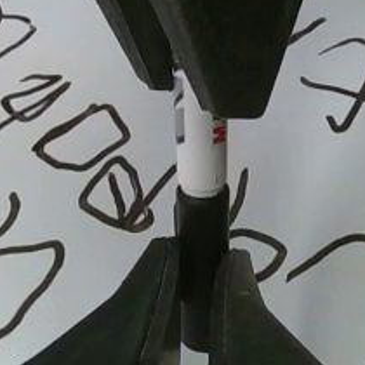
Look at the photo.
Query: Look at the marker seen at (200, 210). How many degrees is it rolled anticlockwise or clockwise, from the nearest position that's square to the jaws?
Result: clockwise by 1 degree
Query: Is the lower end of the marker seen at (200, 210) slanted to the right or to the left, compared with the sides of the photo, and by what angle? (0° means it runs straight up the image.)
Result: 0 degrees
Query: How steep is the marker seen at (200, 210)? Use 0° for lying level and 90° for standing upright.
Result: 38 degrees
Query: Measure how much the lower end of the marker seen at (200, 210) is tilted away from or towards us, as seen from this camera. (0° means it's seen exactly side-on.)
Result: away by 32 degrees
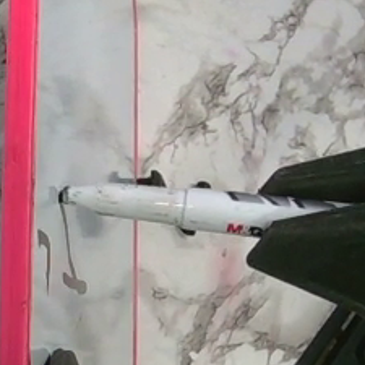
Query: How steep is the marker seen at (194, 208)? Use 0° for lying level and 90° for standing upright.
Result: 44 degrees
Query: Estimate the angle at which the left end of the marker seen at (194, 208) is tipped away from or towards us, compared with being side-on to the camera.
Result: away by 7 degrees
